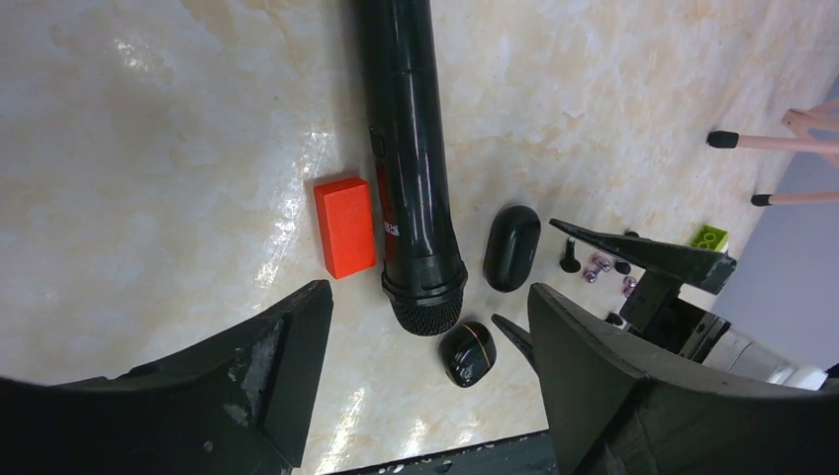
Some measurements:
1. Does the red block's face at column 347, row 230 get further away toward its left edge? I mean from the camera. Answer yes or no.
no
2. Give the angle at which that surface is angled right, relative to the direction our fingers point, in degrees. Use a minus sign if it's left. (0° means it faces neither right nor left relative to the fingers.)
37
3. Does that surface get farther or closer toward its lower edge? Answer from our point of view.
farther
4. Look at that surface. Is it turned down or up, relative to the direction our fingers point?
up
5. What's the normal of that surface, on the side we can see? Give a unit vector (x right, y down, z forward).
(0.55, 0.37, -0.75)
